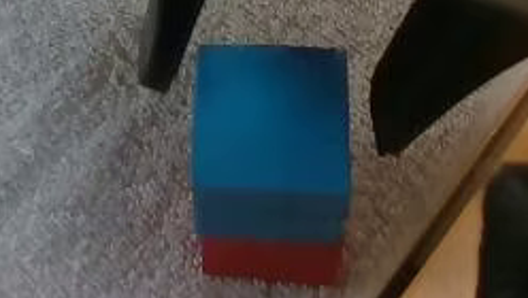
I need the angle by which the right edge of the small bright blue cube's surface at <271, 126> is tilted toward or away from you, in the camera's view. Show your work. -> Normal (right, down, forward): x=0.03, y=-0.34, z=-0.94
Result: 2° away
